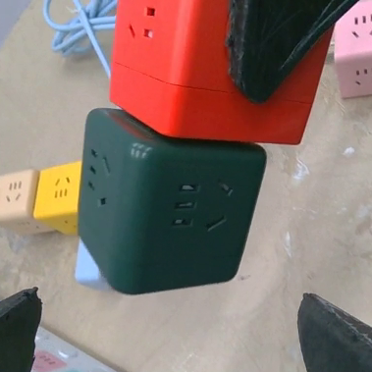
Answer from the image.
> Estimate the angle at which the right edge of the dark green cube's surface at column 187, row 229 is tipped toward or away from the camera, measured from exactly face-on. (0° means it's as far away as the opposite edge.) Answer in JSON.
{"direction": "away", "degrees": 27}
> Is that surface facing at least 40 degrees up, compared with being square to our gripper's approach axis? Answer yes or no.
no
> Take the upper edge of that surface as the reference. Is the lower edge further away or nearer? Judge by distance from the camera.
further away
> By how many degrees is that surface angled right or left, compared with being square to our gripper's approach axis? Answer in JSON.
{"direction": "right", "degrees": 26}
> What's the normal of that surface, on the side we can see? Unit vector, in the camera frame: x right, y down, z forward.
x=0.41, y=0.34, z=-0.85
